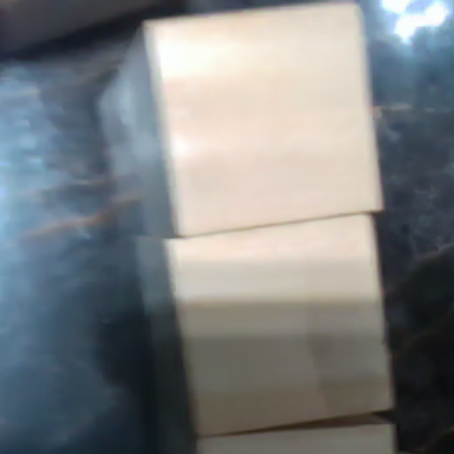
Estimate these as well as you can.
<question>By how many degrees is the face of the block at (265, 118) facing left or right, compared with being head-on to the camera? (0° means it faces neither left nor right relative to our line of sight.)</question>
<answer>right by 19°</answer>
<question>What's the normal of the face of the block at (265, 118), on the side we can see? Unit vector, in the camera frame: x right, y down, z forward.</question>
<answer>x=0.27, y=0.02, z=-0.96</answer>
